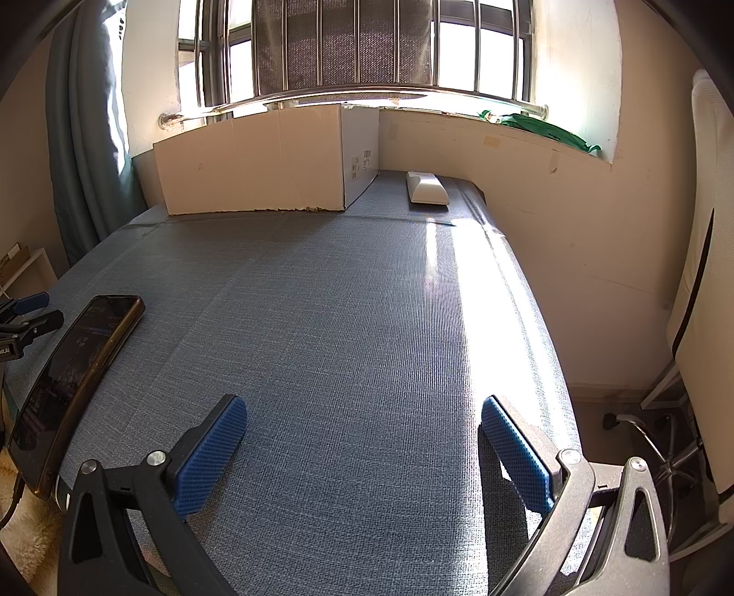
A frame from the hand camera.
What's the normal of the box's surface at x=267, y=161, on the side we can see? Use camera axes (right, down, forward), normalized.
x=-0.21, y=0.61, z=-0.77

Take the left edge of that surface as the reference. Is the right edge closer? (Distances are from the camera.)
yes

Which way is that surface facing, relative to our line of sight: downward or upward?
down

